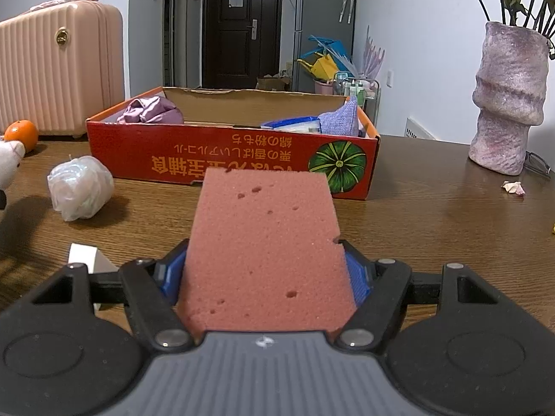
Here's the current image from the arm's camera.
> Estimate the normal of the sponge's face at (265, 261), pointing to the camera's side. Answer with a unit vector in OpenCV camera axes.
x=0.08, y=-0.73, z=-0.68
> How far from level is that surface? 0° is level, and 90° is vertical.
12°
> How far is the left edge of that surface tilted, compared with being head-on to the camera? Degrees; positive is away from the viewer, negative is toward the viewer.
-4
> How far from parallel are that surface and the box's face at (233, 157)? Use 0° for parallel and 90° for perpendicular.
81°
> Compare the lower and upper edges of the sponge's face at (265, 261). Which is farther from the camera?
Upper
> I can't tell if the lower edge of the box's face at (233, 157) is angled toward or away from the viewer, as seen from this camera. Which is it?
Away
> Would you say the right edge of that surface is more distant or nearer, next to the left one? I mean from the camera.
Nearer
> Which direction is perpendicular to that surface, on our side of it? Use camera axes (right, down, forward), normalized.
x=-0.08, y=0.55, z=-0.83
